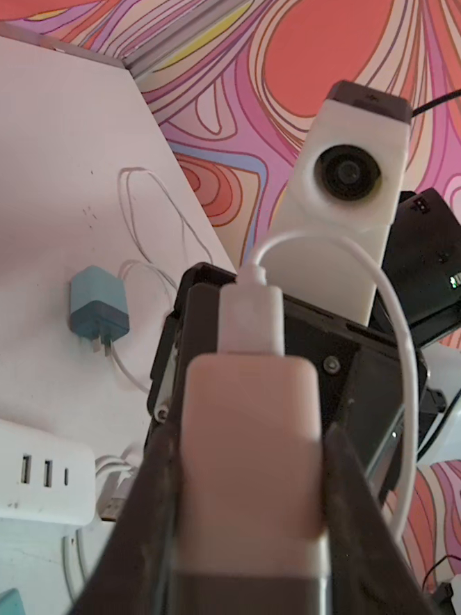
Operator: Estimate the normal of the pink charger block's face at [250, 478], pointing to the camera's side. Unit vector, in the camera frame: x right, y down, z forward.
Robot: [-0.03, -0.32, -0.95]
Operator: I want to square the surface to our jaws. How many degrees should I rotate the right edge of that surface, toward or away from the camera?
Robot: 0°
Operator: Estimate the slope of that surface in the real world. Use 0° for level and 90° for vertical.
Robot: 64°
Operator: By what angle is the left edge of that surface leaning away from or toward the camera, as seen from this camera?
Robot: 0°
